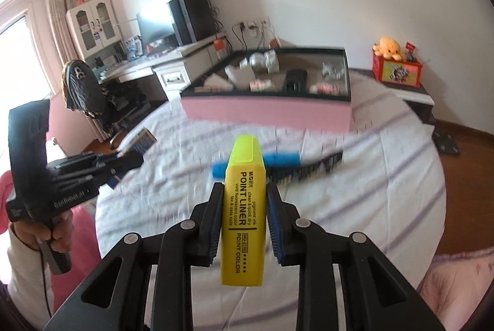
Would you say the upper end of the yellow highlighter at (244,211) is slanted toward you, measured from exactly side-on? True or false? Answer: False.
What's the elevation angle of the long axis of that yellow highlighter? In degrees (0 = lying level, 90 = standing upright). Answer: 14°.
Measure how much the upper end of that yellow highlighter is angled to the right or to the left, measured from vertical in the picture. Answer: Right by 2°.
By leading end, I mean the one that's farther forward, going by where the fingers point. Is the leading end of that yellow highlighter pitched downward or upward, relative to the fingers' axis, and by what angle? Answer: Up by 39°.
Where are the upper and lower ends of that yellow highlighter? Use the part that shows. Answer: (247,135) and (241,286)
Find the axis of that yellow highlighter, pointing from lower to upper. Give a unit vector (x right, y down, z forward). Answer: x=0.03, y=-0.88, z=0.47
